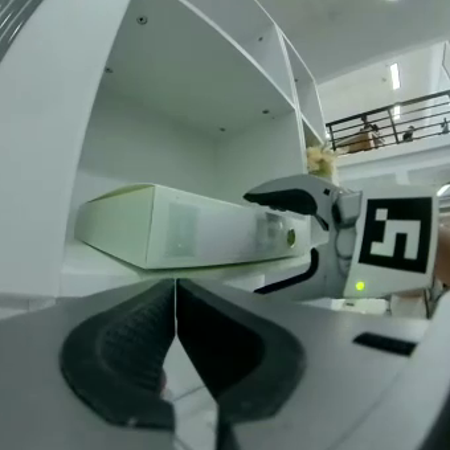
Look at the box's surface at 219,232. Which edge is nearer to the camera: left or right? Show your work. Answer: Normal (right, down, forward): [0.77, 0.10, -0.63]
Result: Left.
